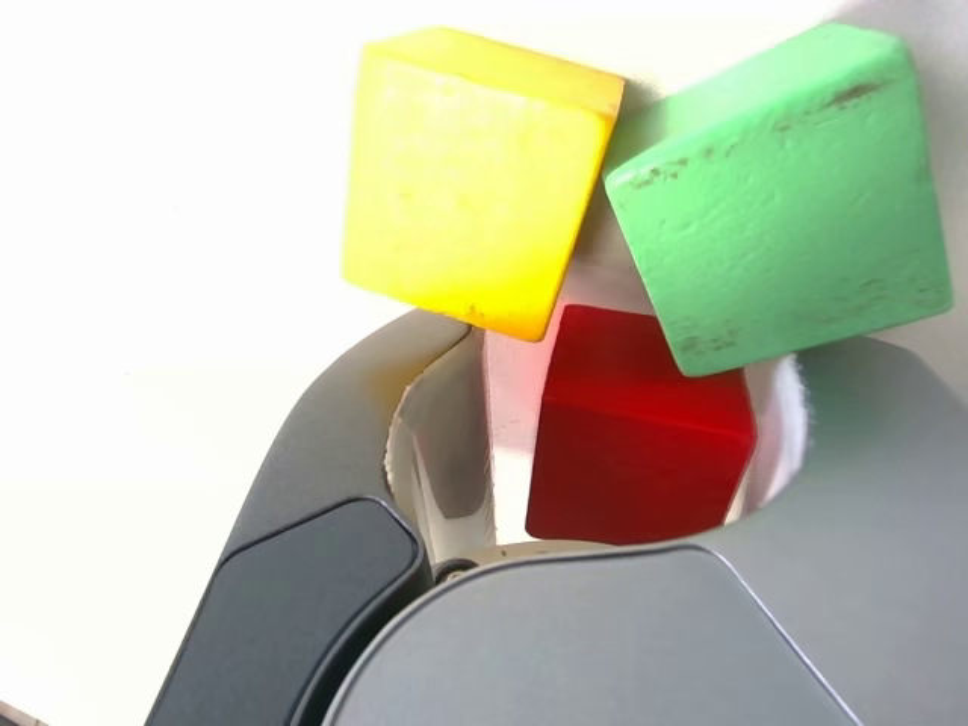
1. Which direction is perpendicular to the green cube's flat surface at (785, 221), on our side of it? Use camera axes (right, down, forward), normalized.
(-0.24, 0.51, -0.83)
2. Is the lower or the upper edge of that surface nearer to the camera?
upper
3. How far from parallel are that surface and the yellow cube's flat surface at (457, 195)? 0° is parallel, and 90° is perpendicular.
1 deg
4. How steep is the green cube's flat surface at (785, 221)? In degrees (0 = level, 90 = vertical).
3 deg
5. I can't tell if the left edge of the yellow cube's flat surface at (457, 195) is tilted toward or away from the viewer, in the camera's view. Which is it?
away
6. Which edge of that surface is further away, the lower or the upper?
lower
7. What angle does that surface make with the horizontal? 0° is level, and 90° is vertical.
2 deg
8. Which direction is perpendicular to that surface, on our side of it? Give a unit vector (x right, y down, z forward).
(-0.25, 0.51, -0.82)
